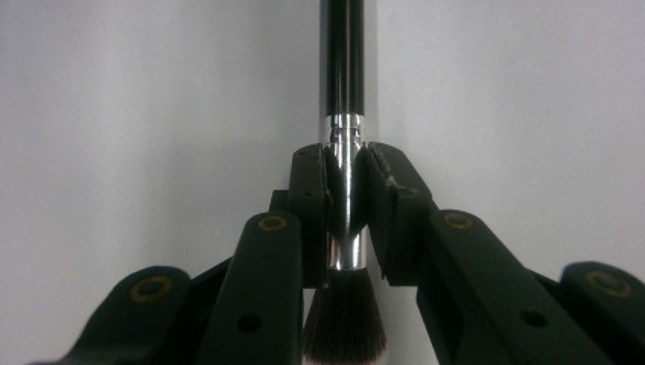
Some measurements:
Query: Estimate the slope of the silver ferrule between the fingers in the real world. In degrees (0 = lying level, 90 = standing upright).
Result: 4°.
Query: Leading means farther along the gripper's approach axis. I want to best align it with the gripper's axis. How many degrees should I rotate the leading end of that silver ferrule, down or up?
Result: Turn it down by 67°.
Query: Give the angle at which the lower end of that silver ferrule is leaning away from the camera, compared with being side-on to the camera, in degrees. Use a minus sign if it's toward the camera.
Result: -4
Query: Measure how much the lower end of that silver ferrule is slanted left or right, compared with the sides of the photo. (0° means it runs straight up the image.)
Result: 0°.
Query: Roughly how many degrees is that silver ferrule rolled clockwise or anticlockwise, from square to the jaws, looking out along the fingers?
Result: 0°.
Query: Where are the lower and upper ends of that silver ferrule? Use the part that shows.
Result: (345, 269) and (345, 114)
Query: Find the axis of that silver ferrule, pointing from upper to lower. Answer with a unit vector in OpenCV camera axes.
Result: [0.00, 1.00, -0.09]
